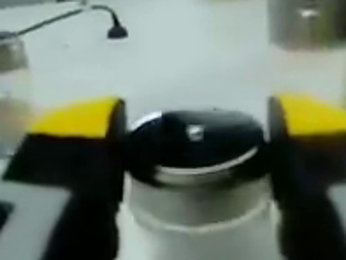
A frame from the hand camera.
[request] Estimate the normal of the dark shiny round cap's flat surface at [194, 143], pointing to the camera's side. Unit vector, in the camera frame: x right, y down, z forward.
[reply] x=-0.08, y=-0.79, z=-0.61
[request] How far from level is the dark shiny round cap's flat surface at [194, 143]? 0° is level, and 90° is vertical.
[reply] 9°.
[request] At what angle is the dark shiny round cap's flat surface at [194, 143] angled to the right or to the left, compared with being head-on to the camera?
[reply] 6° left.
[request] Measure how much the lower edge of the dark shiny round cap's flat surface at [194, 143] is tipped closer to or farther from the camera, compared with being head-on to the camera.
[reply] 50° closer.
